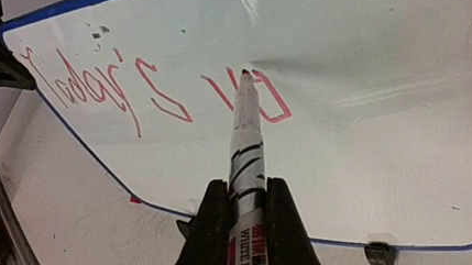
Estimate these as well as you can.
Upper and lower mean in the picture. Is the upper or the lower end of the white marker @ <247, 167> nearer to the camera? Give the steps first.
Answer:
Ends: upper <247, 70>; lower <247, 264>
Axis, lower to upper (right, down, forward): x=0.03, y=-0.61, z=0.79
Result: the lower end
